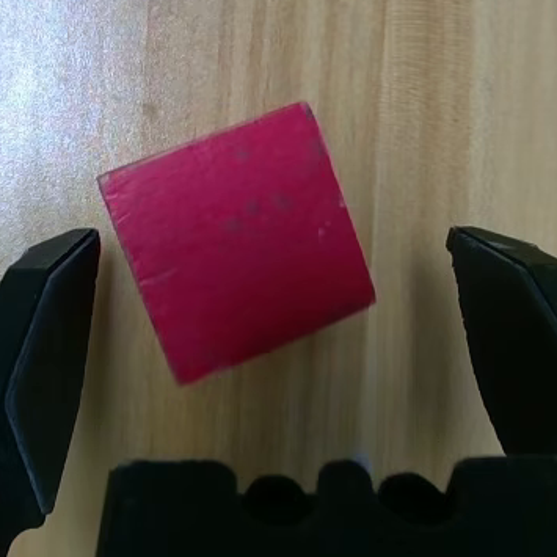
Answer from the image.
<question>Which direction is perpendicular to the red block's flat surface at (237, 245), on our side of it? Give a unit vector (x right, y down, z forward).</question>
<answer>[0.28, 0.09, -0.95]</answer>
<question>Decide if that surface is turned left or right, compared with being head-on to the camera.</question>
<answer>right</answer>
